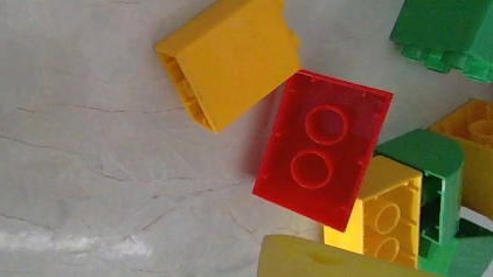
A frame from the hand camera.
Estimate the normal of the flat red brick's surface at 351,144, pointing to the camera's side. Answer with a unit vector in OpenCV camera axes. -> [-0.31, 0.05, -0.95]
